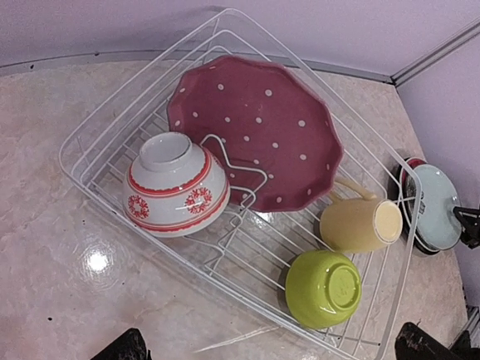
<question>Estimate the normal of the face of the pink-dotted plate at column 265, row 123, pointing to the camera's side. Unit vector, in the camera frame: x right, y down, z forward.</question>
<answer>x=-0.38, y=0.62, z=-0.68</answer>
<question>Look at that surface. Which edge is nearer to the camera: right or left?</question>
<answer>The right edge.</answer>
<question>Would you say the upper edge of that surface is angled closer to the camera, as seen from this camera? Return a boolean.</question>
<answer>True</answer>
